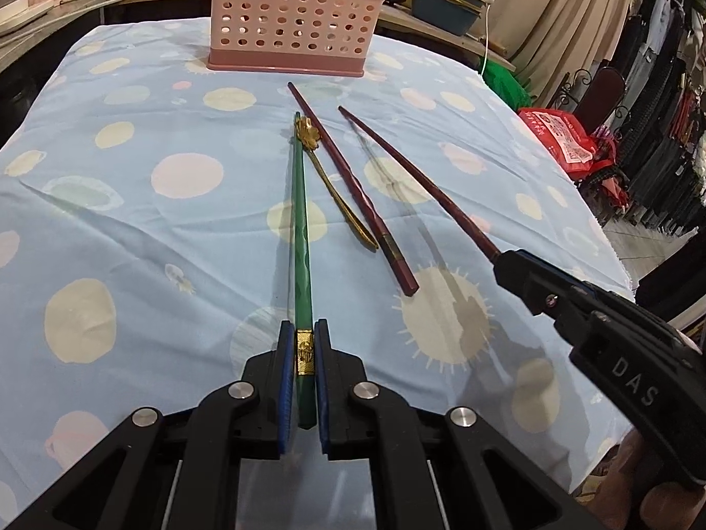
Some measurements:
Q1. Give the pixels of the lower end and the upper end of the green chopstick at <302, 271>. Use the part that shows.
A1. <308, 428> and <296, 112>

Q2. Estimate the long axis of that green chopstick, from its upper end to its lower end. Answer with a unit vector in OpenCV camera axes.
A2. (0.13, 0.77, -0.63)

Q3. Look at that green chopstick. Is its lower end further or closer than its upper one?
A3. closer

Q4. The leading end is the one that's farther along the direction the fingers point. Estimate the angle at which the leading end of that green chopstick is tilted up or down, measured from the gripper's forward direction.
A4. 32° up

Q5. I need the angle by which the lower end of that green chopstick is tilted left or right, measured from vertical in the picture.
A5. 2° right

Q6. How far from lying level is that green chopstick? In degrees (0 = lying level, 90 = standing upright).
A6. 8°

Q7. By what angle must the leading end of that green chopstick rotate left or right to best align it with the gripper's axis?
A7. turn it 2° right

